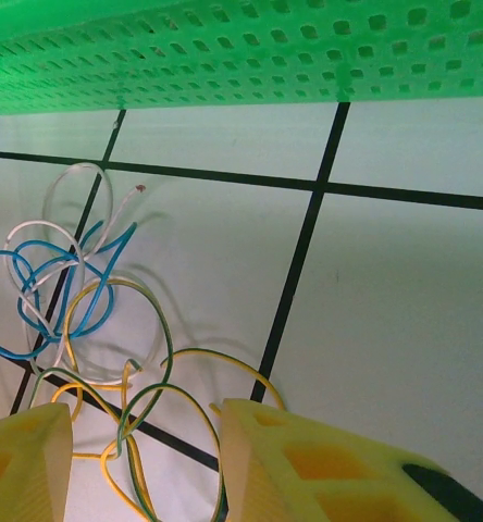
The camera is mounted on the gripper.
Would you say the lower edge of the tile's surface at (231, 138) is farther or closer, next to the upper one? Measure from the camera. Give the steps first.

Normal (right, down, forward): x=-0.30, y=-0.29, z=-0.91
Result: Closer.

